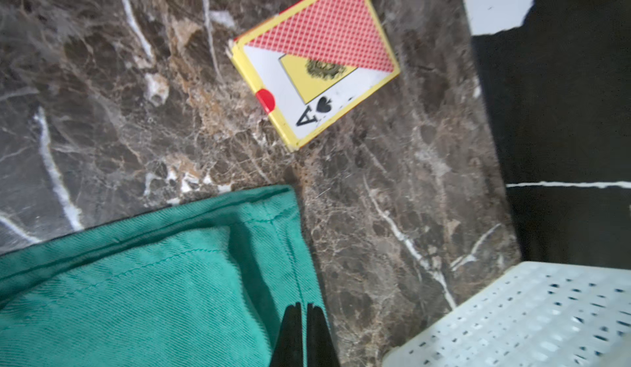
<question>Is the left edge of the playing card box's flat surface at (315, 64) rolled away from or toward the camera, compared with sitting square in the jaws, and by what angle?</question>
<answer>toward by 16 degrees</answer>
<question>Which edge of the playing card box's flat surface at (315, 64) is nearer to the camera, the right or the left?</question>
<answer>left</answer>
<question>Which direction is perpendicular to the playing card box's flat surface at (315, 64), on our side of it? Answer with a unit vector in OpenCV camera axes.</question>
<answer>x=0.29, y=0.05, z=-0.95</answer>
